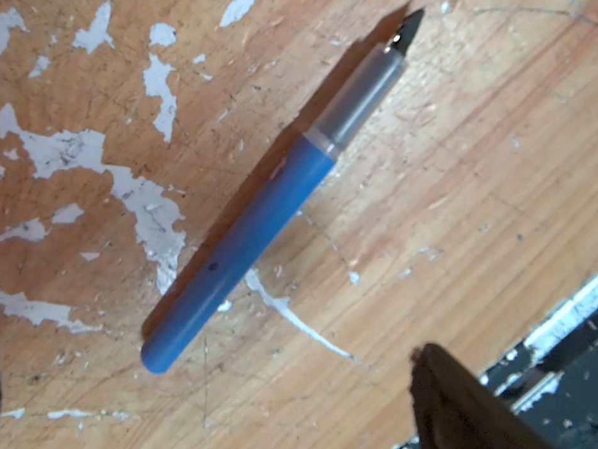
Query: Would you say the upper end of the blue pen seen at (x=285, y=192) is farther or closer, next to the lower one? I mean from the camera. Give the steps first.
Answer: Ends: upper (x=424, y=11); lower (x=148, y=369)
Axis, lower to upper (right, down, forward): [0.64, -0.75, -0.16]
Result: closer
